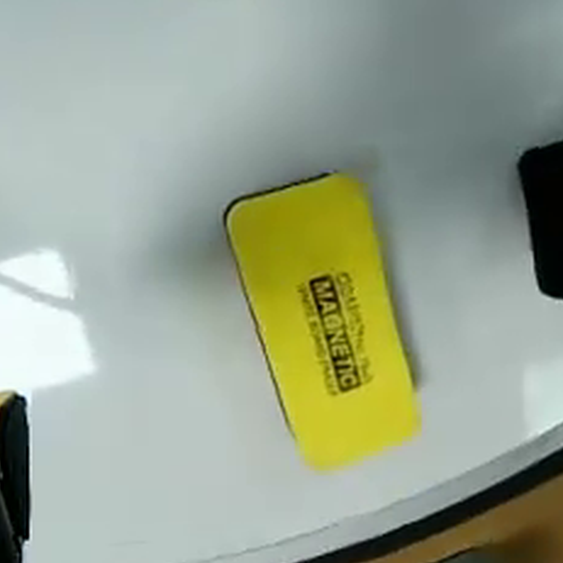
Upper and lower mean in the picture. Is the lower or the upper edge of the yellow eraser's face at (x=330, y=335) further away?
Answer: lower
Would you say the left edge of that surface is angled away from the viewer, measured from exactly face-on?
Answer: no
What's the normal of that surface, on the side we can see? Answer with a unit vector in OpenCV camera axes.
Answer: [0.14, 0.20, -0.97]
